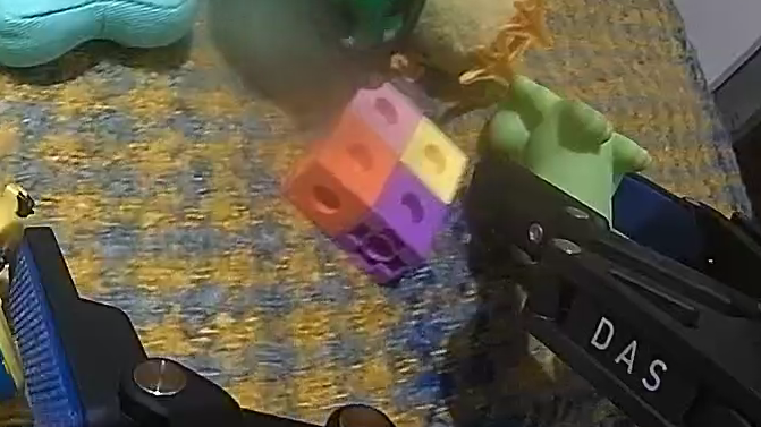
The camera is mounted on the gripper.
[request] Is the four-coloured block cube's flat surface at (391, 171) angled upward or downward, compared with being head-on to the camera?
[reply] up
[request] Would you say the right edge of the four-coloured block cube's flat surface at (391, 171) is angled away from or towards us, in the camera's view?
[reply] away
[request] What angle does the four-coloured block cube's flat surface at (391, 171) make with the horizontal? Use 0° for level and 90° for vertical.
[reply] 1 degree
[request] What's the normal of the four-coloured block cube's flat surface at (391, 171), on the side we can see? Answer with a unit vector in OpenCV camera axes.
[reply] [0.58, -0.38, -0.72]
